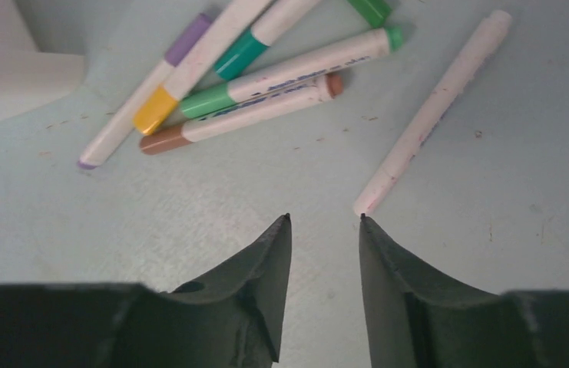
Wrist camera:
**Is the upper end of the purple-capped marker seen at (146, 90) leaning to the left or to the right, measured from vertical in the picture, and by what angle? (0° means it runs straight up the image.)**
38° to the right

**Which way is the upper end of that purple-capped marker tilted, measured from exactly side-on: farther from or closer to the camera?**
Closer to the camera

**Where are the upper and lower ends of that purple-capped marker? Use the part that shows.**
(206, 15) and (84, 169)

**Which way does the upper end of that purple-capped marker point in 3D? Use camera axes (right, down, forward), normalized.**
[0.68, -0.59, -0.43]

